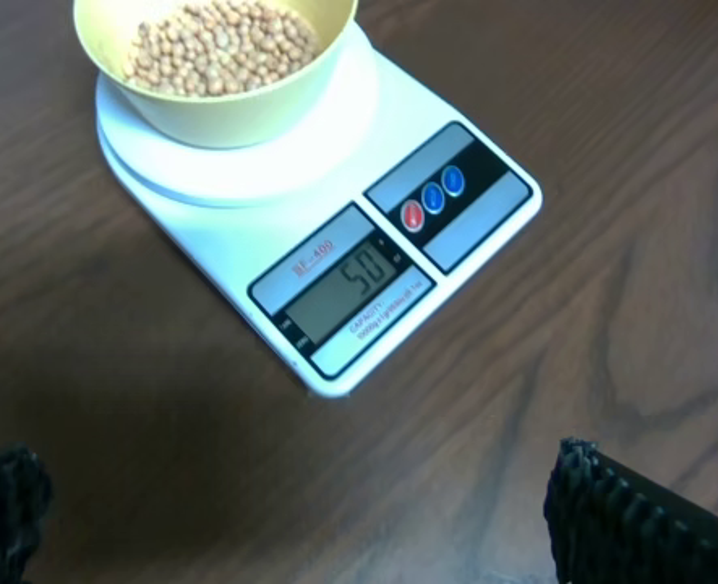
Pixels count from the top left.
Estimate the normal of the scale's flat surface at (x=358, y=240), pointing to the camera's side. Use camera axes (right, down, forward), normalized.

x=0.16, y=-0.34, z=-0.93

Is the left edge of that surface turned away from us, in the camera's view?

No

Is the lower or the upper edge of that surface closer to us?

The lower edge

